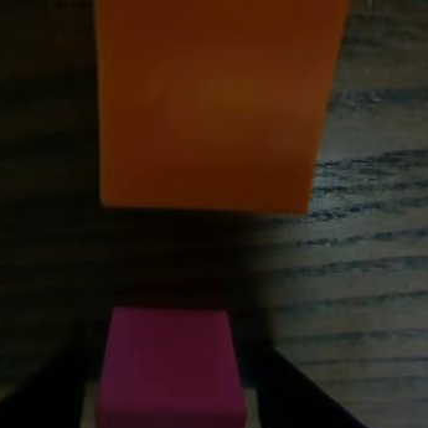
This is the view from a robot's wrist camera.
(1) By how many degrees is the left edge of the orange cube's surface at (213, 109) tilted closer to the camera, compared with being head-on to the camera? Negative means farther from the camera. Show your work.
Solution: Normal (right, down, forward): x=0.10, y=0.40, z=-0.91
Result: 6
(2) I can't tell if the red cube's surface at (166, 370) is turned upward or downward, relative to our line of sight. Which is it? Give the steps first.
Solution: Normal (right, down, forward): x=0.09, y=-0.91, z=-0.42
Result: up
